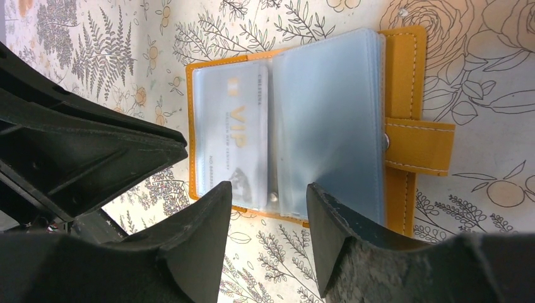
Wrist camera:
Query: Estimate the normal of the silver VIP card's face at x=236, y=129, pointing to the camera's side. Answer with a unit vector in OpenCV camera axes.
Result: (-0.59, 0.09, -0.80)
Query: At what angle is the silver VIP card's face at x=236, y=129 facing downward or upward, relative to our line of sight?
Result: 2° downward
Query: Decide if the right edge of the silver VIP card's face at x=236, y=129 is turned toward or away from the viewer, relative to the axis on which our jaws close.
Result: toward the viewer
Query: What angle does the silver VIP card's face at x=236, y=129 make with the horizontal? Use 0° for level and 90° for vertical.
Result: 0°
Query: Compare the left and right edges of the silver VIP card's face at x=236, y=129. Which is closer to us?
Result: the right edge
